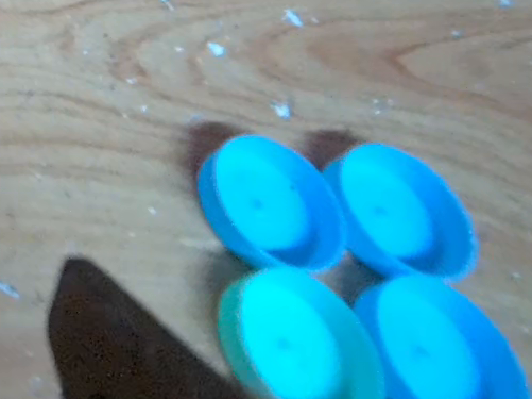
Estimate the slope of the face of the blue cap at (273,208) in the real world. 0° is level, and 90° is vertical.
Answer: 4 deg
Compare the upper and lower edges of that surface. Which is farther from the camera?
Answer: upper
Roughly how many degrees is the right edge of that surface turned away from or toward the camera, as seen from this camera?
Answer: away by 38 deg
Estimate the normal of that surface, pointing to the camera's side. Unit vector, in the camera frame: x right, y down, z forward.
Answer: x=0.59, y=-0.28, z=-0.76
